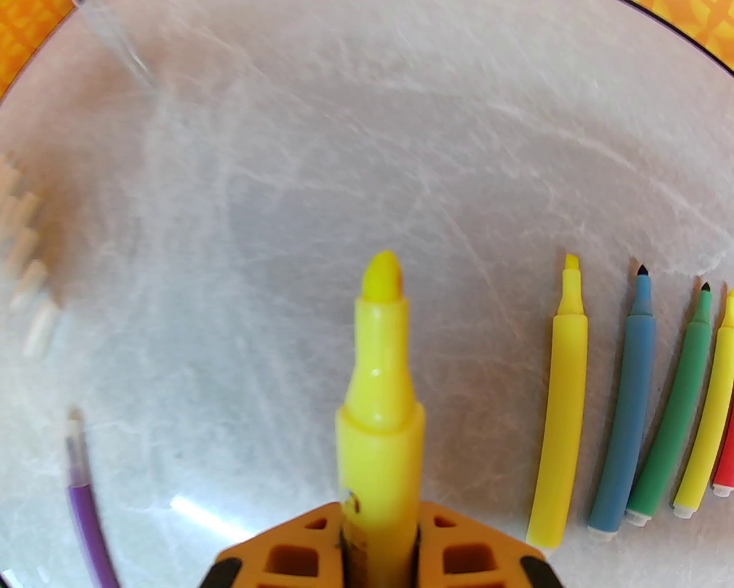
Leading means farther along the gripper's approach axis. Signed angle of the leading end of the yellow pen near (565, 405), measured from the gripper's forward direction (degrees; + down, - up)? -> -54
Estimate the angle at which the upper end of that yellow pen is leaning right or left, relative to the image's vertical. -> right by 6 degrees
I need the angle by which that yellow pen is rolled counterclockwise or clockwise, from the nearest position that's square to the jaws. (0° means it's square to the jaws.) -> clockwise by 8 degrees
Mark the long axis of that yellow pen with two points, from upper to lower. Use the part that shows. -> (570, 254) and (538, 552)
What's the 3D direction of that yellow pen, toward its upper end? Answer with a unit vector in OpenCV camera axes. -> x=0.11, y=-0.97, z=0.21
